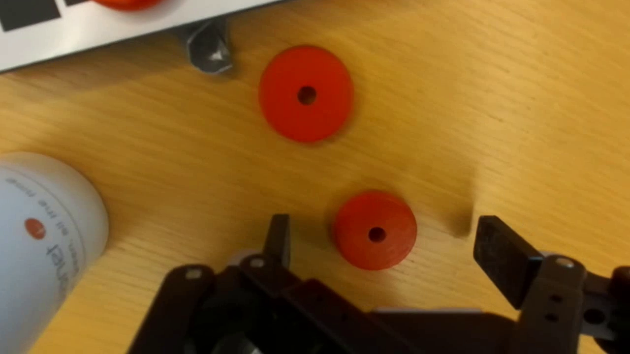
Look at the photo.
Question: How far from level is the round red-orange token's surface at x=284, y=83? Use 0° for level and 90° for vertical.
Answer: 1 degree

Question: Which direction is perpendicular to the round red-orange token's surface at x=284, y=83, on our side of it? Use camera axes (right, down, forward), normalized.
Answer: x=0.02, y=0.34, z=-0.94

